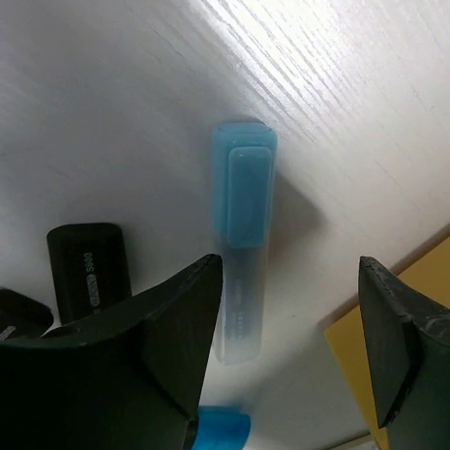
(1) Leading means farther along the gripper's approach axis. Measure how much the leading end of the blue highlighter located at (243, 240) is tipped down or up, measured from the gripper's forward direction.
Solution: 73 deg up
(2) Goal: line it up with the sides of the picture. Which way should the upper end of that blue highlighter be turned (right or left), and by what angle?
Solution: turn it 1 deg left
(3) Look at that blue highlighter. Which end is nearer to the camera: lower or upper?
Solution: the upper end
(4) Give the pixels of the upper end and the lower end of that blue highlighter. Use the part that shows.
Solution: (245, 121) and (241, 363)
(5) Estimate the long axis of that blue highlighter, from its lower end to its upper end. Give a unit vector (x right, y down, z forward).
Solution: (-0.02, -0.82, -0.57)
